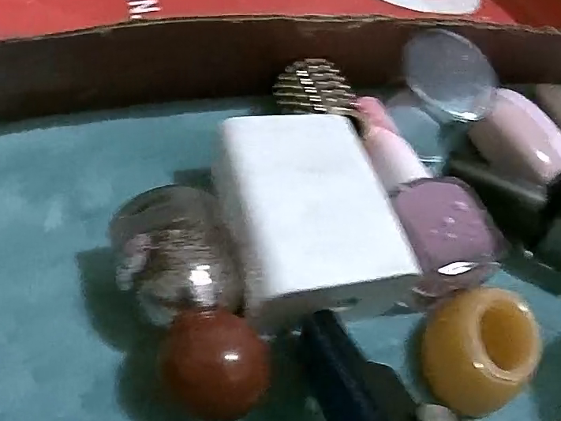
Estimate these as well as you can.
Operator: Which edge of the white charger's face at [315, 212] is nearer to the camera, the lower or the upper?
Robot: the lower edge
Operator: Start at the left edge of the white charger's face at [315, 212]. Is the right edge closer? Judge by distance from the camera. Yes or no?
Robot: no
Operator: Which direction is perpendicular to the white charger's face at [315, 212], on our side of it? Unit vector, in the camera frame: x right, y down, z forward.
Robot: x=0.23, y=-0.59, z=-0.78
